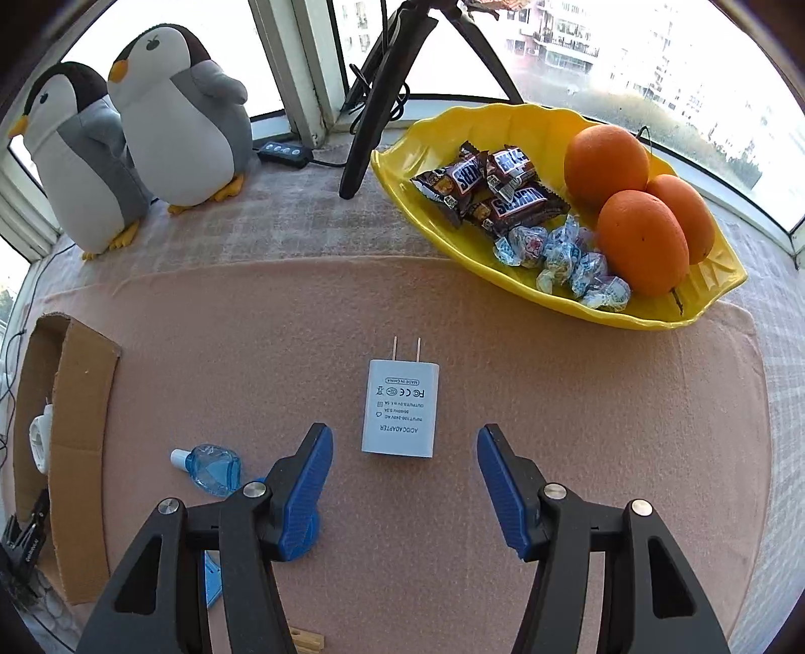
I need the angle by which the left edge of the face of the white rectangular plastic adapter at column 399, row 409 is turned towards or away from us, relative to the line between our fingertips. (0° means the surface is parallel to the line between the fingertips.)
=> Away from us by 4 deg
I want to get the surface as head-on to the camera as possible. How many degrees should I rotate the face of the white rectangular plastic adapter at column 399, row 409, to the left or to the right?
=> Turn it to the right by 4 deg
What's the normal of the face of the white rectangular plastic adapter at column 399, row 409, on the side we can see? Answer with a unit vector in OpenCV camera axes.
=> [-0.07, -0.38, -0.92]
